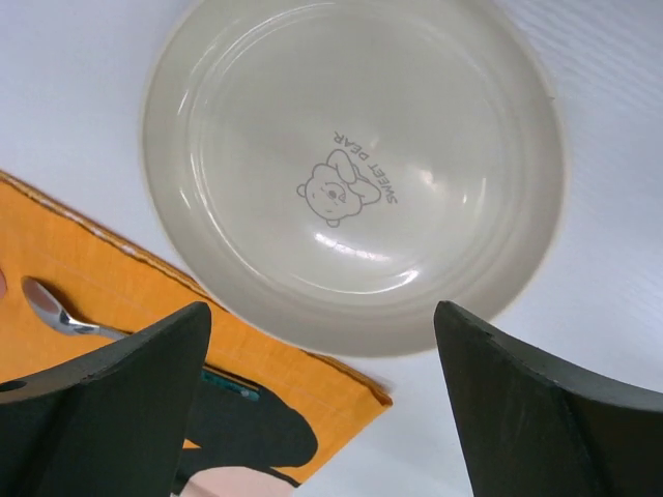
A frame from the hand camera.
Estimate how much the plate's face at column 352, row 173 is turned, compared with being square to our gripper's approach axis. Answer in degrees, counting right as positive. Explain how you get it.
Normal (right, down, forward): [-0.24, 0.51, -0.83]
Fingers: [0.00, -0.76, 0.65]
Result: -15
